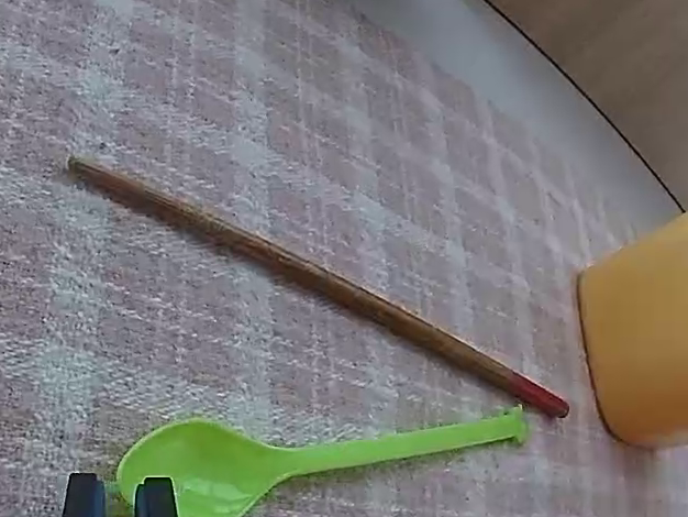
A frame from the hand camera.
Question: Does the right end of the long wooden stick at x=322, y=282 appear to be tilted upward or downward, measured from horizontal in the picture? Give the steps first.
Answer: Ends: right x=567, y=413; left x=67, y=163
Result: Downward.

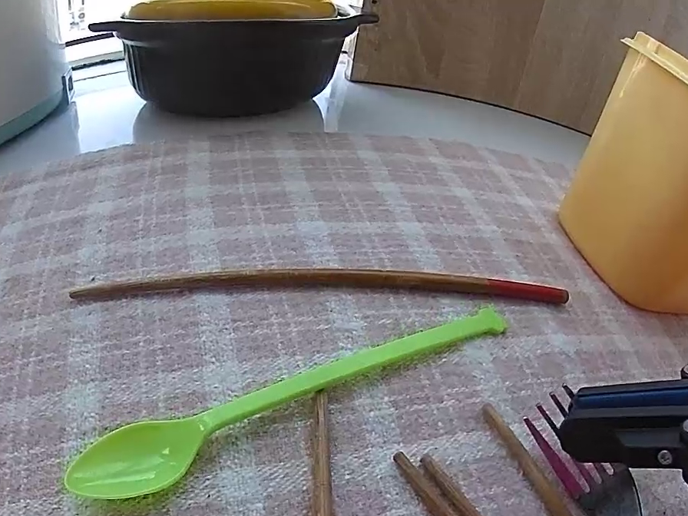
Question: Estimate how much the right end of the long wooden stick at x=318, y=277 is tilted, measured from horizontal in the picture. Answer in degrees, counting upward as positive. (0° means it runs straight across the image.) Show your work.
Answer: Ends: right x=568, y=298; left x=68, y=296
Result: 0

